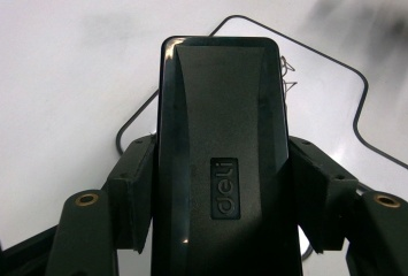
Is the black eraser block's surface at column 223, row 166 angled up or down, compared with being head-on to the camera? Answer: up
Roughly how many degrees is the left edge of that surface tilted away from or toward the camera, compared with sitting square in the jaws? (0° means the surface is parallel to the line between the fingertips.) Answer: toward by 2 deg
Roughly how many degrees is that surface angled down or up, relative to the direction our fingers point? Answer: up by 33 deg
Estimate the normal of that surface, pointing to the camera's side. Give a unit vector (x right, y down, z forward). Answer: (0.06, -0.27, -0.96)
